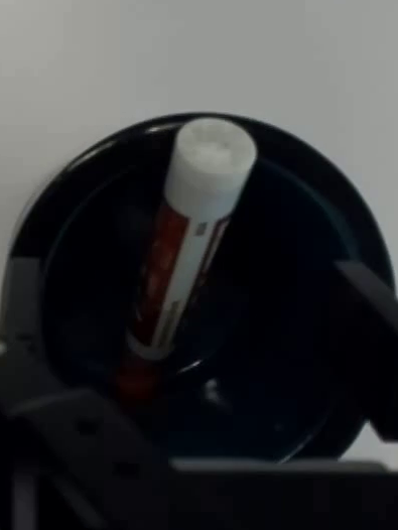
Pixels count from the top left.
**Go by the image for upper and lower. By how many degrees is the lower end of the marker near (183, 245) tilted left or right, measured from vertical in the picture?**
left by 19 degrees

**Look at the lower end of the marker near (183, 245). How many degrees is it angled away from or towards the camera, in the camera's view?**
away from the camera by 50 degrees

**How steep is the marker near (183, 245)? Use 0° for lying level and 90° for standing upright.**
45 degrees

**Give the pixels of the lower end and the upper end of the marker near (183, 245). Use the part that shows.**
(141, 368) and (225, 120)

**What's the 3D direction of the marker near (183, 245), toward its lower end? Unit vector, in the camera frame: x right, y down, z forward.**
x=-0.23, y=0.61, z=0.75

